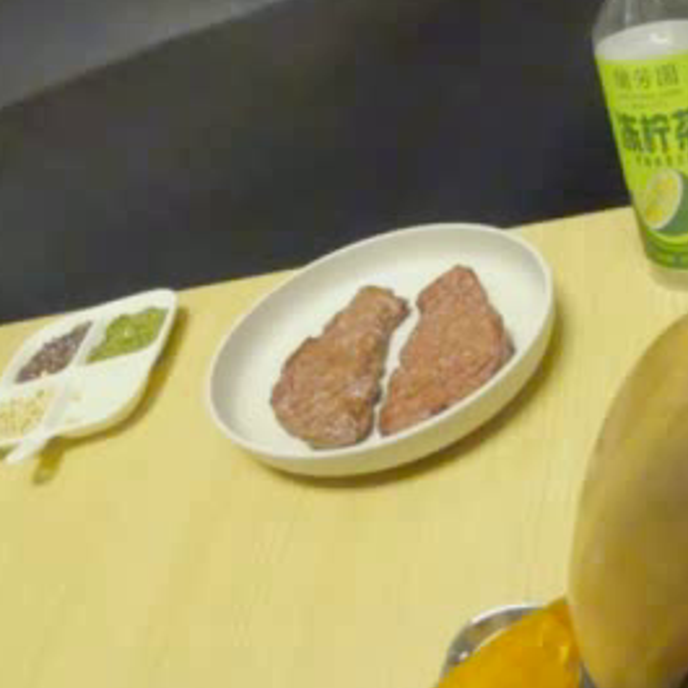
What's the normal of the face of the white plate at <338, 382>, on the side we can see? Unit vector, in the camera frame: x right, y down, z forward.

[-0.43, -0.72, -0.55]

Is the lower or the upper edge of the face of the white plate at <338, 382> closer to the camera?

the lower edge

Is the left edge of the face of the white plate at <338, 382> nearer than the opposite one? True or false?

false

